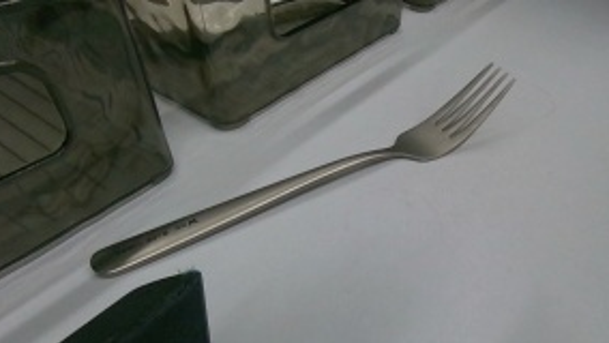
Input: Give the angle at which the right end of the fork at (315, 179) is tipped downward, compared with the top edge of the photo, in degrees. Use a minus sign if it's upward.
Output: -21
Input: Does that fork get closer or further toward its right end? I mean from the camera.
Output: further
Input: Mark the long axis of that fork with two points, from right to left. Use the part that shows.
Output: (520, 99) and (92, 267)
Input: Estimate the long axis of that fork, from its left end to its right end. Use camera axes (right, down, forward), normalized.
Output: x=0.87, y=-0.34, z=0.35
